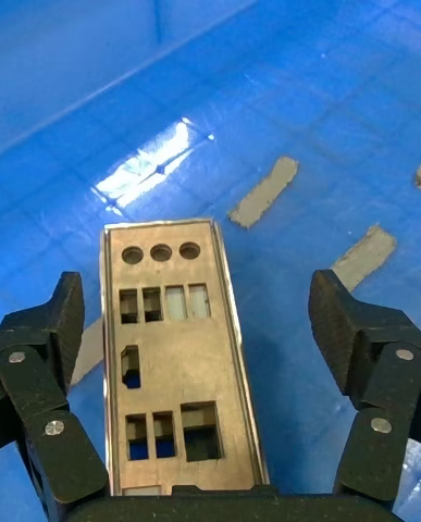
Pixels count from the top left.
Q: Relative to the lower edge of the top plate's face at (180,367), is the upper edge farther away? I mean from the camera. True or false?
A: true
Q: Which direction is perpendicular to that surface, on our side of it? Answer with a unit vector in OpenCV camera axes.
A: x=0.04, y=-0.57, z=-0.82
